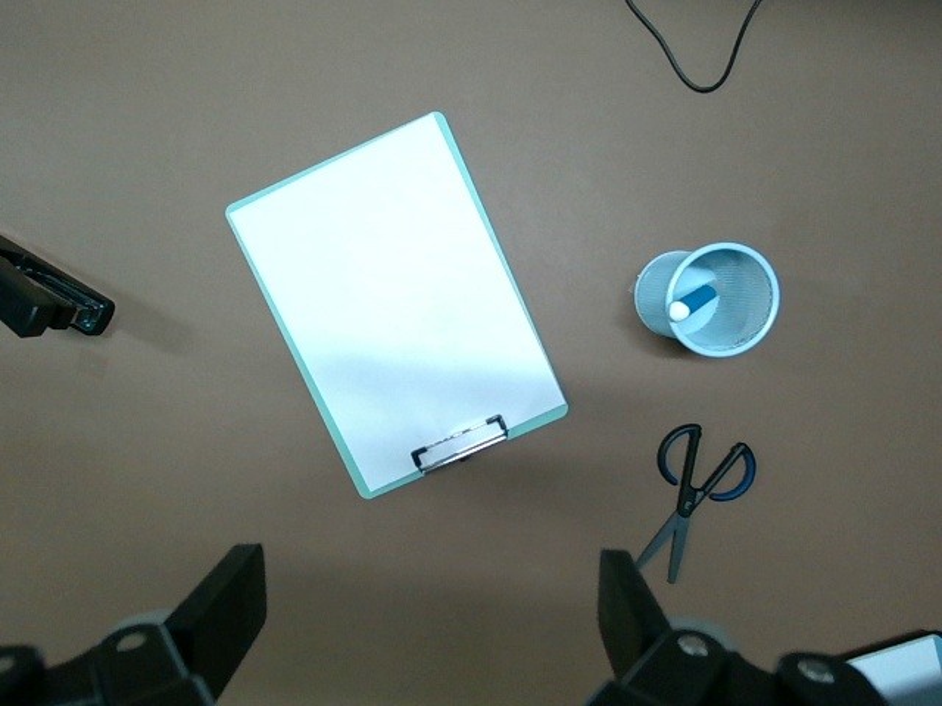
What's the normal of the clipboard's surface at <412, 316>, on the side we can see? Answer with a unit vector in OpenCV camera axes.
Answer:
(-0.01, 0.11, -0.99)
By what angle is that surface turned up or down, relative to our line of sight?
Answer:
down by 2°
